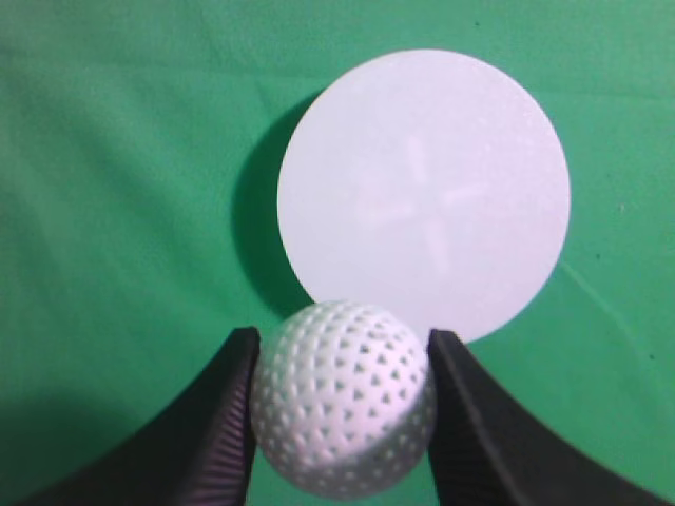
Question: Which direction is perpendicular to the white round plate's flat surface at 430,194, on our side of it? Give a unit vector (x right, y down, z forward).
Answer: (0.02, 0.12, -0.99)

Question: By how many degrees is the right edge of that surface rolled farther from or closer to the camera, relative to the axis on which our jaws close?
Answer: Farther from the camera by 1 deg.

